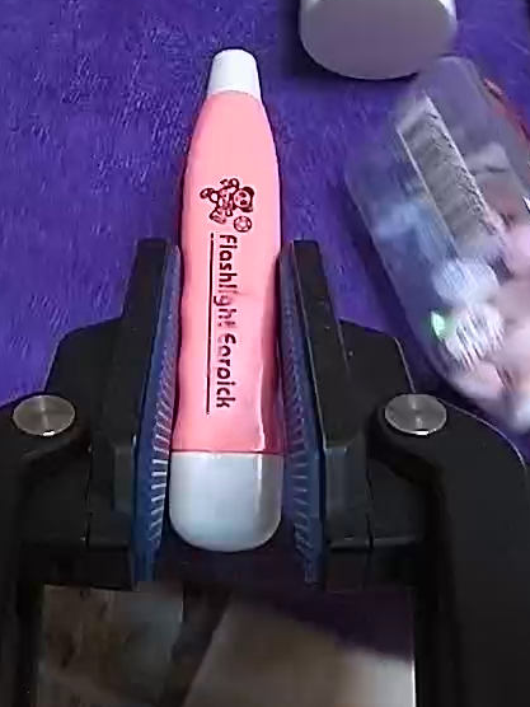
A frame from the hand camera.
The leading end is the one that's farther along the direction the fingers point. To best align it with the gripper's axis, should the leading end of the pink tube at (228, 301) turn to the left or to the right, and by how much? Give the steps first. Ends: upper (231, 50); lower (225, 550)
Axis, lower to upper (right, down, forward): [-0.01, -0.95, 0.31]
Fingers: [-0.05, -0.58, 0.81]
Result: turn it 1 degree to the left
